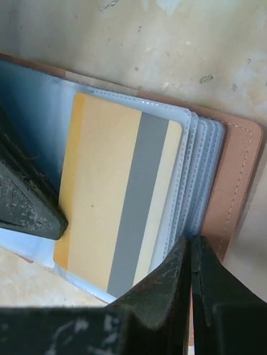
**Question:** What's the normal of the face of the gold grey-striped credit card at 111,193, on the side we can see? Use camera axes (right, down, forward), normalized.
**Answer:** (-0.56, 0.12, -0.82)

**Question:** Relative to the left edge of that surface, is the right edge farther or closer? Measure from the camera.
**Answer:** closer

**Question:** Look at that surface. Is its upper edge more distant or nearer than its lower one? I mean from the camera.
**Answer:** nearer

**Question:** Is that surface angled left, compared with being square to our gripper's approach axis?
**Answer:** yep

